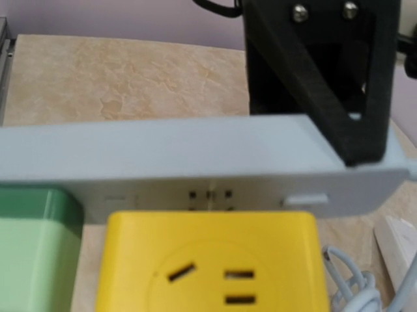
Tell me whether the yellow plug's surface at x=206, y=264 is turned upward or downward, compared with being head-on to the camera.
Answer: up
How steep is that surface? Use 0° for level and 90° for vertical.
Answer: 20°
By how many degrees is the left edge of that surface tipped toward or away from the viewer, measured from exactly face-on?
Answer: 0°
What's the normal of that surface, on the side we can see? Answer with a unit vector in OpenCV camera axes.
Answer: [0.01, -0.55, -0.83]
